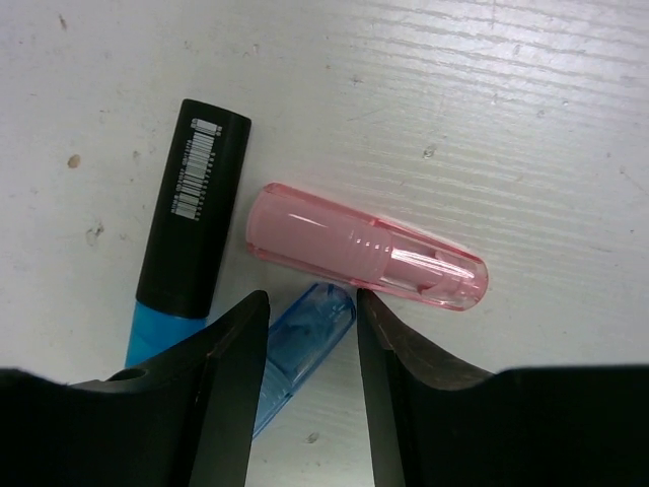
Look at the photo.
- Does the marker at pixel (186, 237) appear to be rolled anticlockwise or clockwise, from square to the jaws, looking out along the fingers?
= Clockwise.
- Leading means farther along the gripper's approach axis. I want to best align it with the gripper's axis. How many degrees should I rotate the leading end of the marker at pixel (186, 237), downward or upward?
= Turn it 51 deg downward.
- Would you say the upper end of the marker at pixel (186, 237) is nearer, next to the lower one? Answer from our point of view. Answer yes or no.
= Yes.
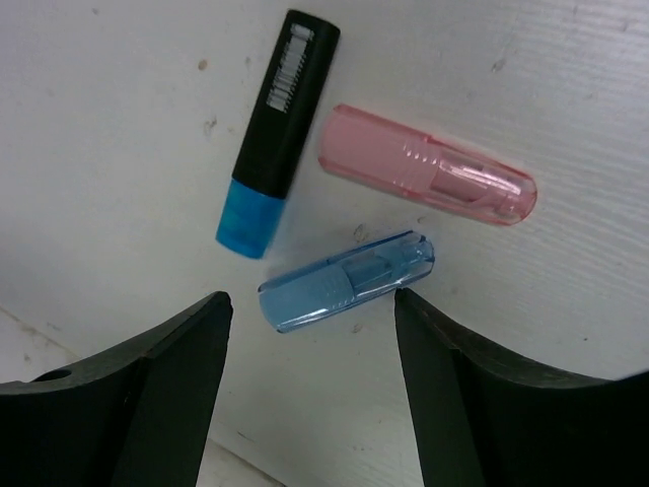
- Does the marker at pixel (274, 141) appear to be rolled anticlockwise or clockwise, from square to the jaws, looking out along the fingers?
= Clockwise.
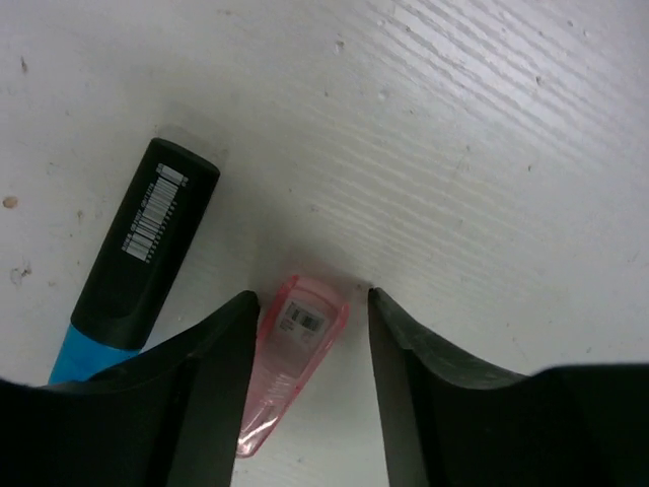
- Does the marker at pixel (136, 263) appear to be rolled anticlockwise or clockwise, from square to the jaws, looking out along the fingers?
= Clockwise.
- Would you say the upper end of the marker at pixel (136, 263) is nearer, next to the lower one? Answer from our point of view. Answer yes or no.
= Yes.
